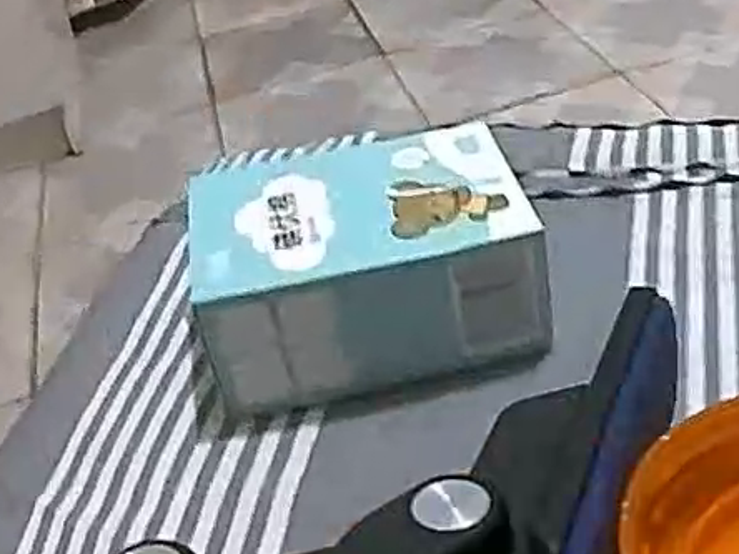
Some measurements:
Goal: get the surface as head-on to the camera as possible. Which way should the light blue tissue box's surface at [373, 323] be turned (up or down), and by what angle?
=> Turn it 35° up
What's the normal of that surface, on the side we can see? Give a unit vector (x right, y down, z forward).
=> (0.15, 0.53, -0.84)
